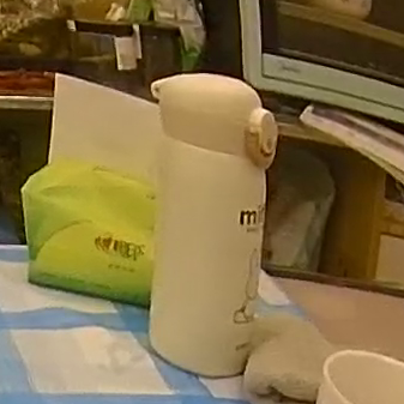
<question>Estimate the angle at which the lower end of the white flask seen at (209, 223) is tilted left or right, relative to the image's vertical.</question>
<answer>2° left</answer>
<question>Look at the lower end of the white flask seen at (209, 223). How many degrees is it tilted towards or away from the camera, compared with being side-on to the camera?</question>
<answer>19° away</answer>
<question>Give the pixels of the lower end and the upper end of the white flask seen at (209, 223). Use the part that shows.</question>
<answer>(198, 374) and (209, 73)</answer>
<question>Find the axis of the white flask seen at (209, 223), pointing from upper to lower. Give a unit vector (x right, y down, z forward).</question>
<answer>(-0.12, 0.95, 0.29)</answer>
